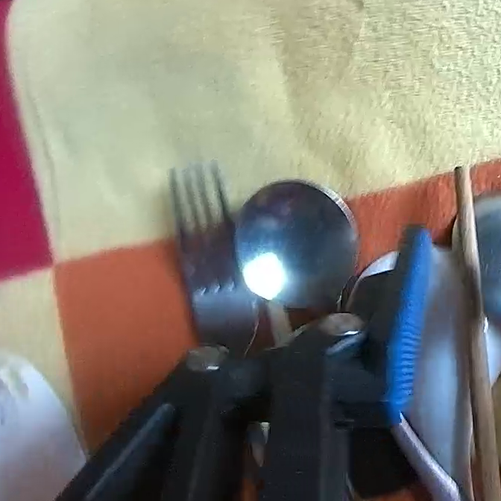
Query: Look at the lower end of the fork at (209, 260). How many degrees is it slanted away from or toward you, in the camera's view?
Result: Toward by 3 deg.
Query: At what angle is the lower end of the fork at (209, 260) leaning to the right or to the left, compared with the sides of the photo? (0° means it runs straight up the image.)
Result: Right by 11 deg.
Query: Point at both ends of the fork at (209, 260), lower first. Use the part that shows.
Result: (233, 356) and (194, 163)
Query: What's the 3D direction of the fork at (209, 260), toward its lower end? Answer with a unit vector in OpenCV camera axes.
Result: (0.19, 0.98, -0.06)
